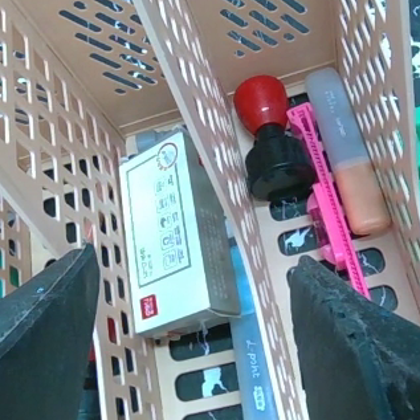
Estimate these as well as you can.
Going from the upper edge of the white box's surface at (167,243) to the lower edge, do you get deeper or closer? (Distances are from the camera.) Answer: Closer
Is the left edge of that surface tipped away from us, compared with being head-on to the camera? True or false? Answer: True
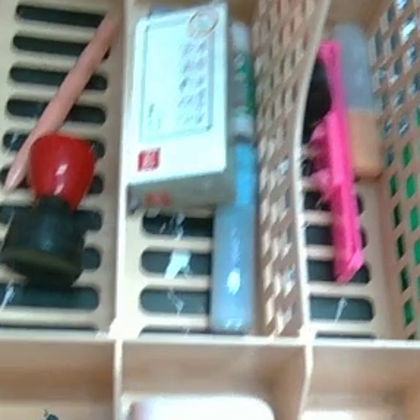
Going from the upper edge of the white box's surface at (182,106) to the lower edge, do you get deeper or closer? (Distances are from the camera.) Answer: Closer
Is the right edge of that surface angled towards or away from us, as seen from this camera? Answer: Towards
